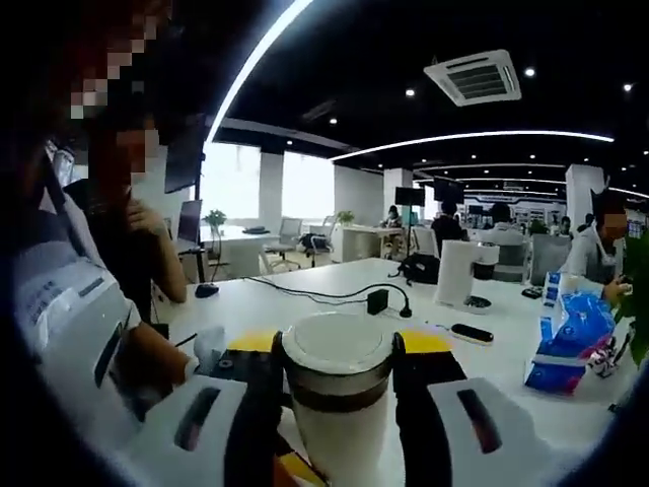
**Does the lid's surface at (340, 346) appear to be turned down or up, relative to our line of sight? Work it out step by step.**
Normal (right, down, forward): x=0.02, y=-0.96, z=-0.28
Result: up

